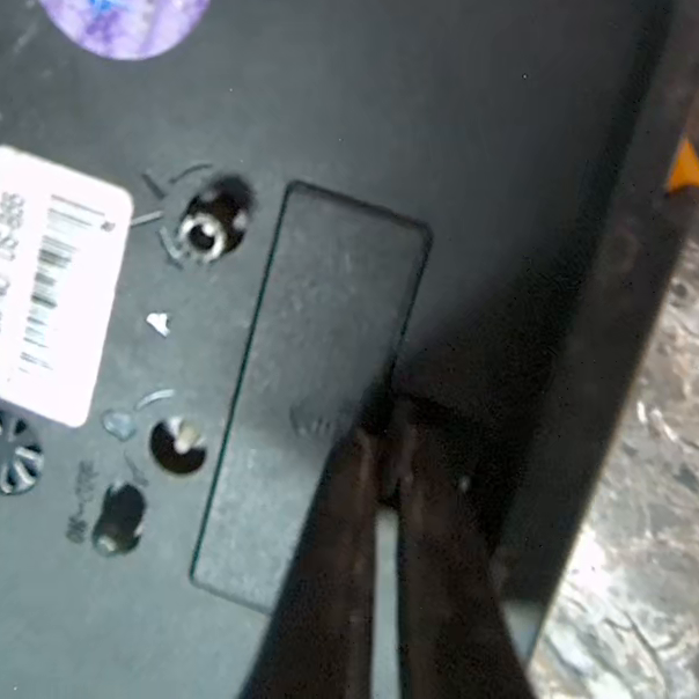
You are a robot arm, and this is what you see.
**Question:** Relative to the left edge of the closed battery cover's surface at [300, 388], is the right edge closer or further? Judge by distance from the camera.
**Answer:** Closer

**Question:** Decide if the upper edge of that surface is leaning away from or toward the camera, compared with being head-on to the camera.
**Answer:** Toward the camera

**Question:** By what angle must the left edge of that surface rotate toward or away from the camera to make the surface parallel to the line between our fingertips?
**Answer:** Turn it toward the camera by 8°

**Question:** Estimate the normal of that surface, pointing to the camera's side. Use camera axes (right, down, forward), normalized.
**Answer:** [-0.19, 0.50, -0.85]

